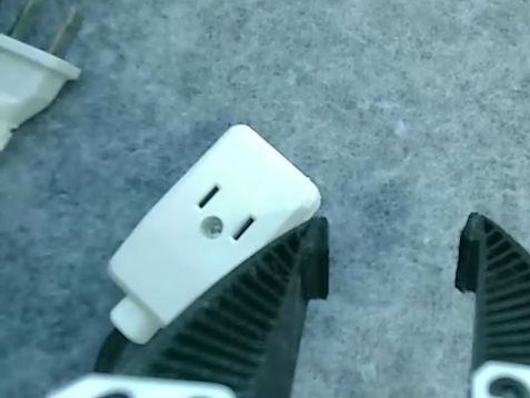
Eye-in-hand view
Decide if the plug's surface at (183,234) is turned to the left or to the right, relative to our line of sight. left
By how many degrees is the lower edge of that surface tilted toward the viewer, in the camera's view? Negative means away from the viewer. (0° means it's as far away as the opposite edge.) 0
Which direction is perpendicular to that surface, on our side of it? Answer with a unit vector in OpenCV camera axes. (-0.20, -0.06, -0.98)
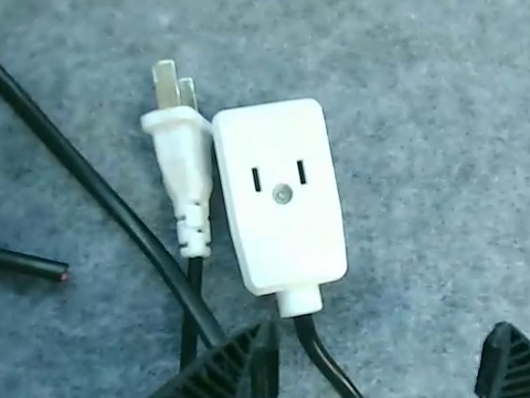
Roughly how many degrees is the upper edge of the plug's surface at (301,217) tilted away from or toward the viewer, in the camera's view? 3 degrees away
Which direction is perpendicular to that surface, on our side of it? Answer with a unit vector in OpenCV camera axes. (0.01, -0.09, -1.00)
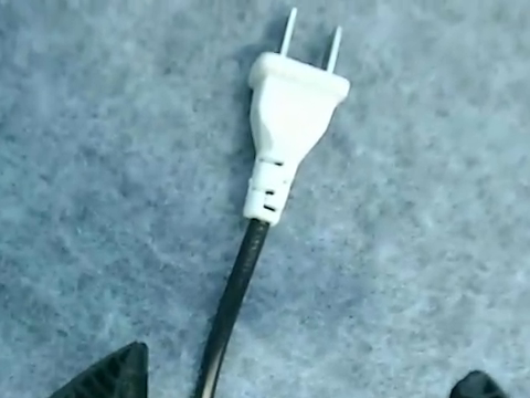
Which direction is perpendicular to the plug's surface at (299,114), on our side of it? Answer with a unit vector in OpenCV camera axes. (0.21, 0.01, -0.98)
